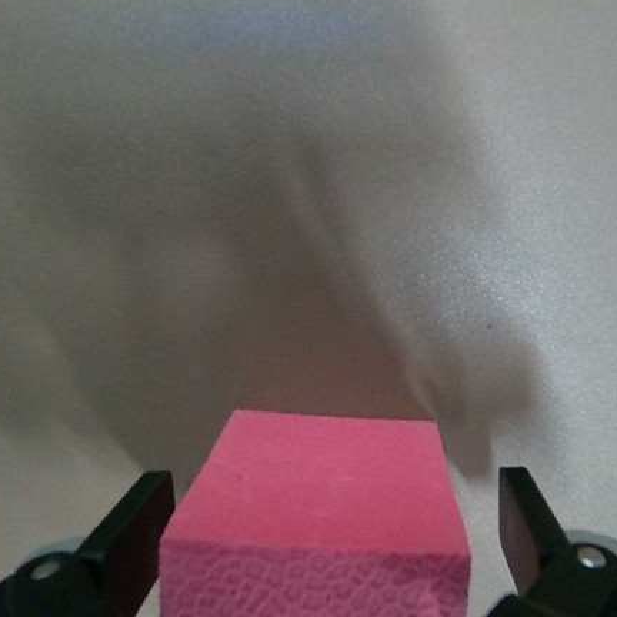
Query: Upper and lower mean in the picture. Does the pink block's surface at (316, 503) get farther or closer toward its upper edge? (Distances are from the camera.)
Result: Farther
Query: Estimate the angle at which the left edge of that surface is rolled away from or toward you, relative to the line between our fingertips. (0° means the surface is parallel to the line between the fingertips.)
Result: Toward me by 6 deg
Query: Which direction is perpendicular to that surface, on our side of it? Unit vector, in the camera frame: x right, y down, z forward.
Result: (0.07, -0.97, -0.23)
